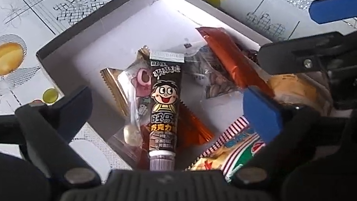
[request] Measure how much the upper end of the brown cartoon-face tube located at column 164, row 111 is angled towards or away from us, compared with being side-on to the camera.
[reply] away by 26°
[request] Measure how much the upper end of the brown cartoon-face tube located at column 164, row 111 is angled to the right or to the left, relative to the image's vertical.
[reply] right by 3°
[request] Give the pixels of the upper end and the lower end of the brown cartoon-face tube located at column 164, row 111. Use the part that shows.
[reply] column 167, row 51 and column 161, row 171
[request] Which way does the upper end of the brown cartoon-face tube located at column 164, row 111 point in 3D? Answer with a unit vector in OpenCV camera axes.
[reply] (0.02, -0.89, 0.46)
